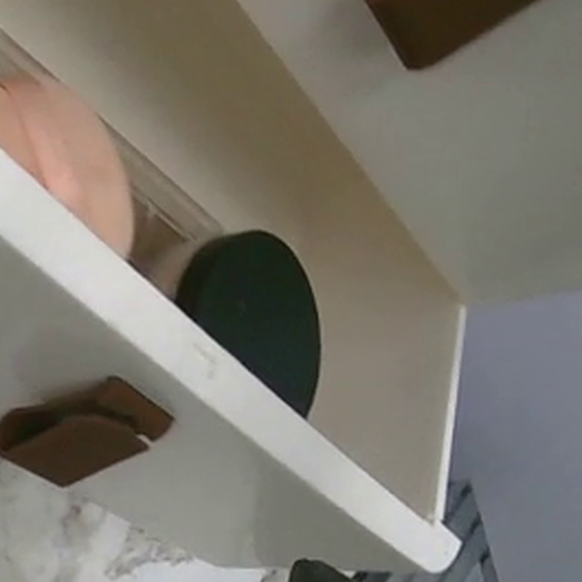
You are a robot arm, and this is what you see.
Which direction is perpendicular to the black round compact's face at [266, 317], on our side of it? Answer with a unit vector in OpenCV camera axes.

(0.83, -0.13, -0.54)

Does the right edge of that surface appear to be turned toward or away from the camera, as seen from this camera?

Away

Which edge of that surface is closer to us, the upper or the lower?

Lower

